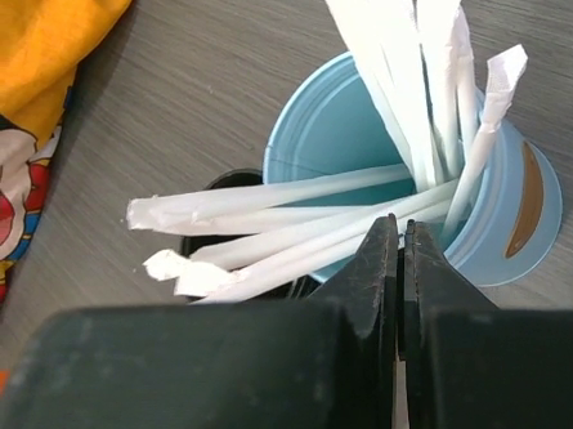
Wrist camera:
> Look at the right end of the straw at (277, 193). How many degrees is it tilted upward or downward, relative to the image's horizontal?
up by 10°
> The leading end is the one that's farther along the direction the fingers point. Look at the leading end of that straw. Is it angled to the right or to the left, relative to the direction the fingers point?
right
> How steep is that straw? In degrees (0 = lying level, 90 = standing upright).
71°
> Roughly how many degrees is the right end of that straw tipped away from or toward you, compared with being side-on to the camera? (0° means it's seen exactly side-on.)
away by 41°
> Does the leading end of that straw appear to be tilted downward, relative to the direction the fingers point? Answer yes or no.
yes
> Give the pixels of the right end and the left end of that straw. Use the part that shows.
(408, 171) and (127, 219)
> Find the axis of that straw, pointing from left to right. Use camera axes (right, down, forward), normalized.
(0.76, -0.16, 0.63)
